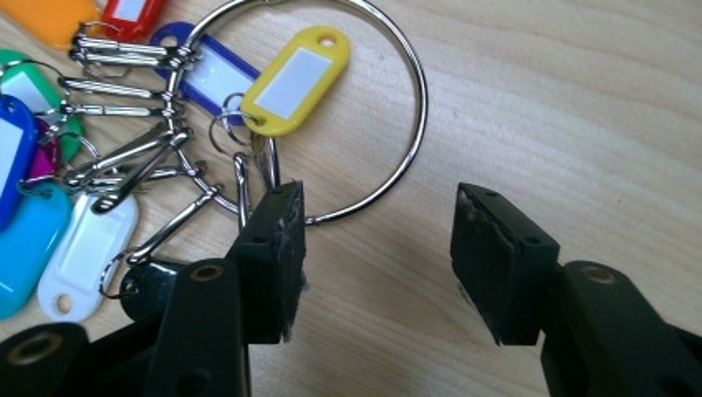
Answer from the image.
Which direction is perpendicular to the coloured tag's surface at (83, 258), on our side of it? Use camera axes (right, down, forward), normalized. x=0.03, y=-0.07, z=-1.00
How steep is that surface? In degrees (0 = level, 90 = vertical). 1°.
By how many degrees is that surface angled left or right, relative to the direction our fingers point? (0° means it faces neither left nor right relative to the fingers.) Right by 1°.
